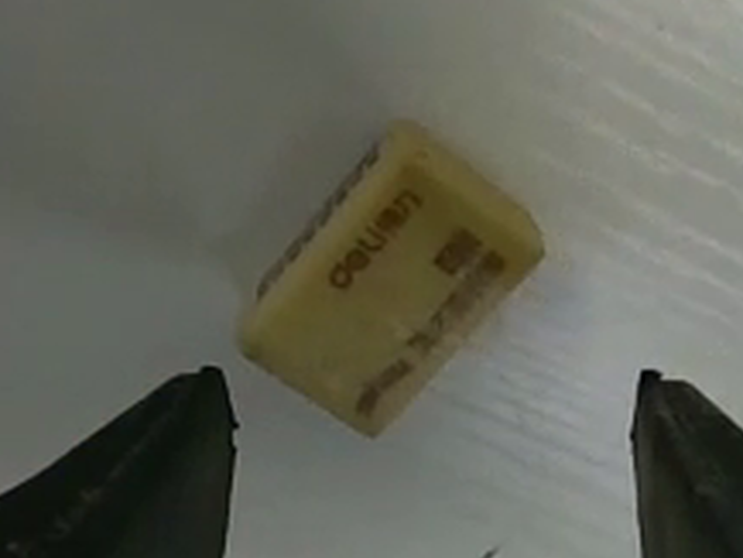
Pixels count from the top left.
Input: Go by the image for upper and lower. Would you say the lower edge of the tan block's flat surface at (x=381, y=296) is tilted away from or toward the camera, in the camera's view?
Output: Away.
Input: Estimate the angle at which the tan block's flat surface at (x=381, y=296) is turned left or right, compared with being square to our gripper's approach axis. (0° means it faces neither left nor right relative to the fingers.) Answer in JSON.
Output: {"direction": "right", "degrees": 1}
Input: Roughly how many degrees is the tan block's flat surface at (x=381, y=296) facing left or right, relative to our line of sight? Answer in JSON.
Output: {"direction": "left", "degrees": 4}
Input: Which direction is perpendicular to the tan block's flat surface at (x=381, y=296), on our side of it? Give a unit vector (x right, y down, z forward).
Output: (-0.07, 0.41, -0.91)
